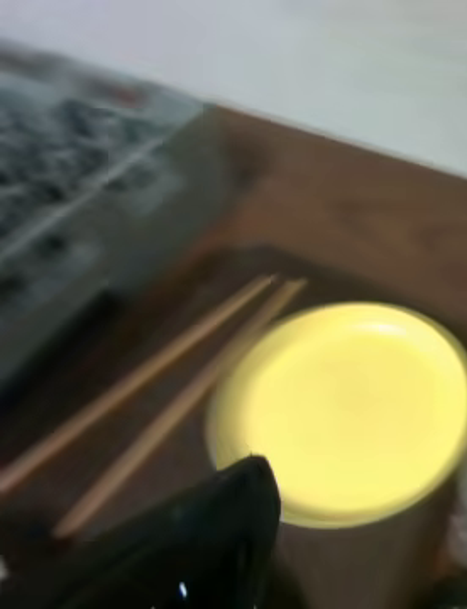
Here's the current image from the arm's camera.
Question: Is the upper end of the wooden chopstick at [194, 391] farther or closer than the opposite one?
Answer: farther

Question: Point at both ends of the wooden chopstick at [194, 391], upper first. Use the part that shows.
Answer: [300, 277] and [57, 537]

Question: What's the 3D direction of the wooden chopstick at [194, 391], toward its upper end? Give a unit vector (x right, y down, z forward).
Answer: x=0.61, y=-0.69, z=0.38

